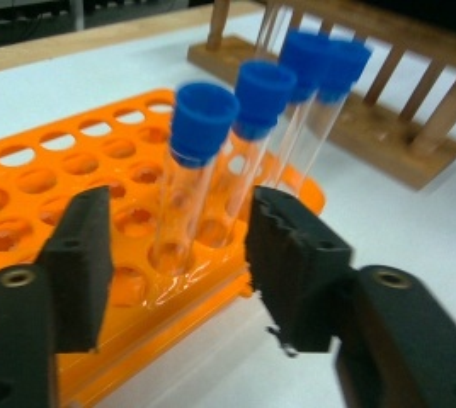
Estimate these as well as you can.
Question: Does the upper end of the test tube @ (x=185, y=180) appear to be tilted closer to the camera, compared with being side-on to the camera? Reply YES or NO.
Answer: YES

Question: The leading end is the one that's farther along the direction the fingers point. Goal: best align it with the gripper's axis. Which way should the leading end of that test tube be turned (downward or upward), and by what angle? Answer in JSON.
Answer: {"turn": "up", "degrees": 59}

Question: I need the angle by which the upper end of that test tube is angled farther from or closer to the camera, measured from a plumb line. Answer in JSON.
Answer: {"direction": "closer", "degrees": 2}

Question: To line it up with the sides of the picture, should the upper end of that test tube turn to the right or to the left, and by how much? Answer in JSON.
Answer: {"turn": "left", "degrees": 13}

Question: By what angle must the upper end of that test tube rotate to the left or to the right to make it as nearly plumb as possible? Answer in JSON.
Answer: {"turn": "left", "degrees": 2}

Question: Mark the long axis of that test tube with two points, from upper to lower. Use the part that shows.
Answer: (x=208, y=83) and (x=163, y=273)

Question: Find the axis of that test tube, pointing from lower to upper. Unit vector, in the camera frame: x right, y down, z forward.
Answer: (0.25, -0.67, -0.70)

